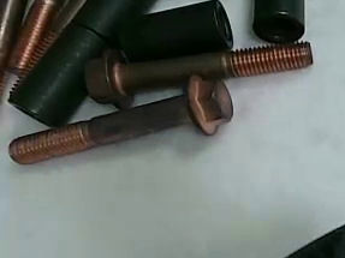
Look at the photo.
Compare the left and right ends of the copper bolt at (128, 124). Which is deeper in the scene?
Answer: The left end
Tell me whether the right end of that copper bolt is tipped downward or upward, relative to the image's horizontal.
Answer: Upward
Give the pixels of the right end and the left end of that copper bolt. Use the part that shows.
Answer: (230, 98) and (9, 155)
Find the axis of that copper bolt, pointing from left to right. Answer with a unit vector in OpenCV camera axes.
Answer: (0.87, -0.25, -0.42)
